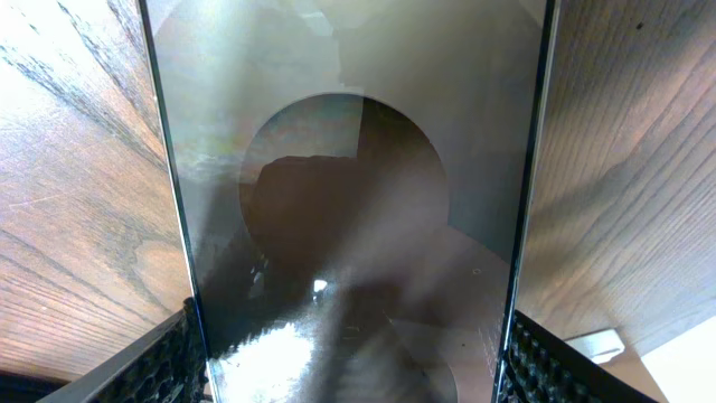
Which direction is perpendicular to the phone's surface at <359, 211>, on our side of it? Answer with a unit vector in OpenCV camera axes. x=-0.04, y=0.32, z=-0.95
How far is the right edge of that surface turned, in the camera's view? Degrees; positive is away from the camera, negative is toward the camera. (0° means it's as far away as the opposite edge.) -2
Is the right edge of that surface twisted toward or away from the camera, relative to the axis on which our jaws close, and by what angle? toward the camera by 2 degrees
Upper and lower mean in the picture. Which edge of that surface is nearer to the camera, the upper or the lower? the upper edge
